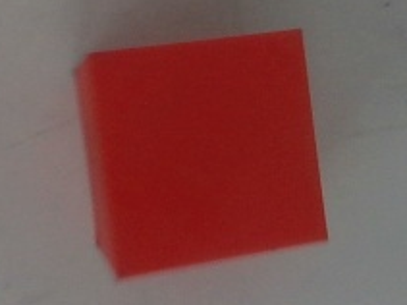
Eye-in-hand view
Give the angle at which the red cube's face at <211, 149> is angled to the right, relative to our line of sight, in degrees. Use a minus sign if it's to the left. 12
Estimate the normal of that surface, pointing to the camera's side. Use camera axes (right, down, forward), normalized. [0.20, -0.01, -0.98]
